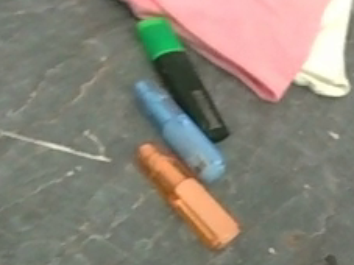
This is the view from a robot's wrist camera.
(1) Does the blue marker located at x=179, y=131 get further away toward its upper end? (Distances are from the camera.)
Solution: yes
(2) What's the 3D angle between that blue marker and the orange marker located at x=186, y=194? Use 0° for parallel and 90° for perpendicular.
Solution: 8°
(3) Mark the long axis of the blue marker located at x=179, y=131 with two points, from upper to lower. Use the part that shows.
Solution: x=138, y=81 and x=219, y=178
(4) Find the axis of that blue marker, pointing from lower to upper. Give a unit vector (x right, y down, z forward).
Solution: x=-0.57, y=-0.71, z=0.41
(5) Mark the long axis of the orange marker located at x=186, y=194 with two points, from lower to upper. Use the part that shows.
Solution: x=231, y=241 and x=139, y=146
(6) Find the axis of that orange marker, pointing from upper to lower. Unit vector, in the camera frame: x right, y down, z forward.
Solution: x=0.66, y=0.70, z=-0.29
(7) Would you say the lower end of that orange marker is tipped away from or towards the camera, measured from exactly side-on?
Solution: towards the camera
